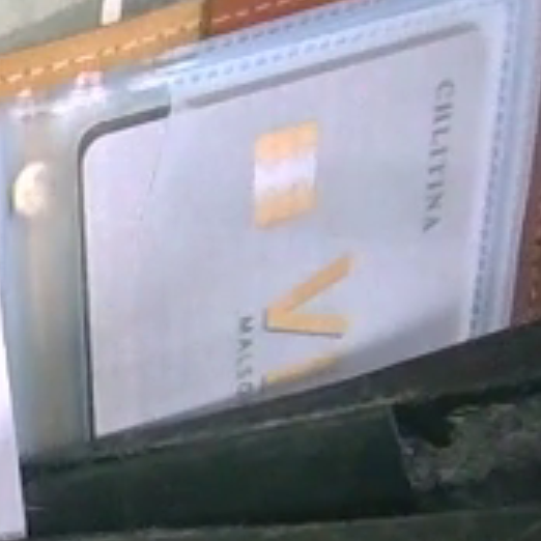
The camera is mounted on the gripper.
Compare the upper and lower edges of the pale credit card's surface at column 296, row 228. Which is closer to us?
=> the upper edge
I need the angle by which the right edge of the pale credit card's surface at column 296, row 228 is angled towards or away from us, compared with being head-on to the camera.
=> away from us by 40°
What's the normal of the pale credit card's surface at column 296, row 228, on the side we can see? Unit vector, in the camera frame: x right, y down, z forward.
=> (0.62, 0.21, -0.75)
